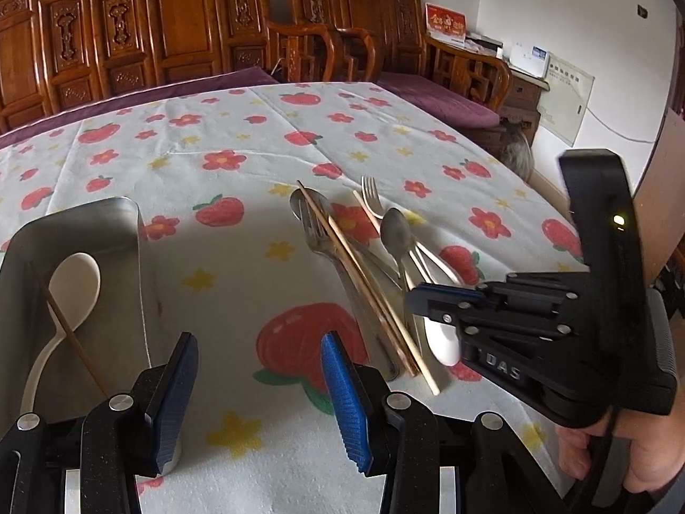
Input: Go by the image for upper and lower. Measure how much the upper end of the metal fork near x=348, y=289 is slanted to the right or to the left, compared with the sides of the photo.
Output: 29° to the left
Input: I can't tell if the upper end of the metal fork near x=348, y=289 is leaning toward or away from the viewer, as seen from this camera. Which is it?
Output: away from the viewer
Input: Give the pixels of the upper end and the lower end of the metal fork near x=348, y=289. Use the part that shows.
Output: x=297, y=201 and x=395, y=378
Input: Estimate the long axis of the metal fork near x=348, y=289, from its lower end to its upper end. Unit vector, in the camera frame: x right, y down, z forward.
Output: [-0.42, -0.70, 0.58]
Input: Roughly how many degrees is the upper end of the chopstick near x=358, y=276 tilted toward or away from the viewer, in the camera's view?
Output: 30° away from the viewer
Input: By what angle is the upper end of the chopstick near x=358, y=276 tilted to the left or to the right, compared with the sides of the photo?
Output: 31° to the left
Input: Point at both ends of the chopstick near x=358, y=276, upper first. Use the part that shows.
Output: x=297, y=181 and x=414, y=375
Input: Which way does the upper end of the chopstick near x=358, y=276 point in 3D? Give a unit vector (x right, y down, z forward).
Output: [-0.45, -0.73, 0.51]
